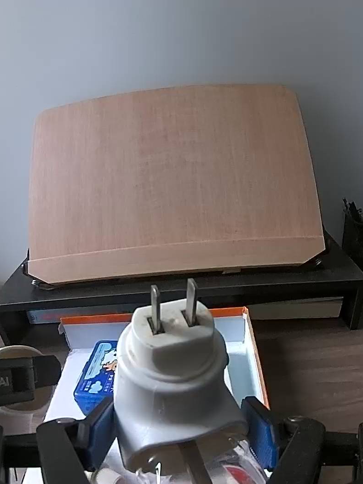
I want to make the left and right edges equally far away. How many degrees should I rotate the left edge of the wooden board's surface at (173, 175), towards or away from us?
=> turn it 5 degrees towards us
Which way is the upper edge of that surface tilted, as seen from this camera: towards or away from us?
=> away
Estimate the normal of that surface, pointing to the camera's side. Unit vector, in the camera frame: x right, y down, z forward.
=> x=-0.06, y=-0.19, z=-0.98
